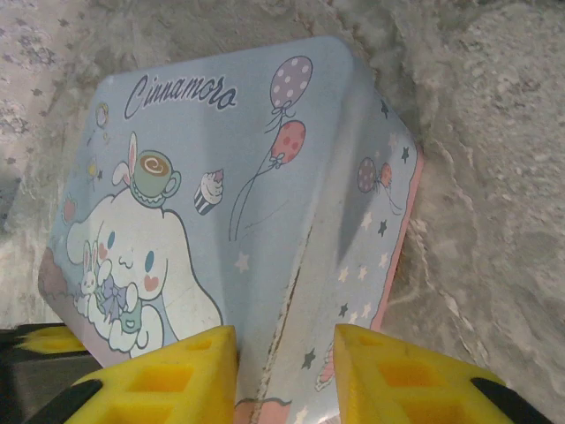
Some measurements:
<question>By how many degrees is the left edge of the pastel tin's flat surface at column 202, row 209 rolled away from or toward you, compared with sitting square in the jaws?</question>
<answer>37 degrees away</answer>
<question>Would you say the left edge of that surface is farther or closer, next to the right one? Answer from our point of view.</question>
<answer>Farther</answer>
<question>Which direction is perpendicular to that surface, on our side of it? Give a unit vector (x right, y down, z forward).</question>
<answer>[-0.61, -0.22, -0.76]</answer>
